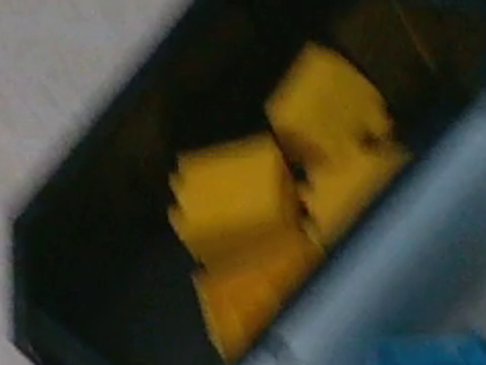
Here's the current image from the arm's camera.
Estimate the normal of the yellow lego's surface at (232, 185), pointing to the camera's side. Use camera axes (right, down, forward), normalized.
x=-0.29, y=-0.53, z=-0.79
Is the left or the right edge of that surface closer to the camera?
The right edge
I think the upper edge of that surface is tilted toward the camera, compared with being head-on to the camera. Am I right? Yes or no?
No
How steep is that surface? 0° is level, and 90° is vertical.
1°
